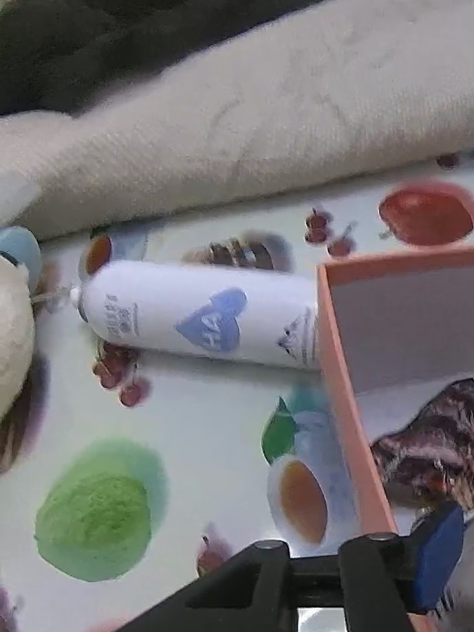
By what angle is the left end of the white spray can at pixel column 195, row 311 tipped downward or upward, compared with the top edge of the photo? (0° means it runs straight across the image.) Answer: 7° upward
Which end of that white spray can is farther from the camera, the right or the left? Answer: The left end
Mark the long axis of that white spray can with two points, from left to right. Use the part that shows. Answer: column 71, row 296 and column 323, row 328
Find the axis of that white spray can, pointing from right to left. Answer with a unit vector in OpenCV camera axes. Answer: x=-0.94, y=-0.13, z=0.32
